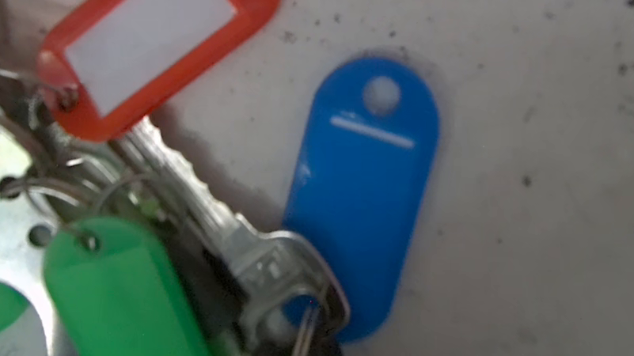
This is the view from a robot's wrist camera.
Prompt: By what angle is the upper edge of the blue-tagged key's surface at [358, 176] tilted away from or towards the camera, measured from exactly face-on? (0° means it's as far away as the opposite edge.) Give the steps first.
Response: Normal (right, down, forward): x=-0.11, y=0.25, z=-0.96
Result: 14° towards the camera.

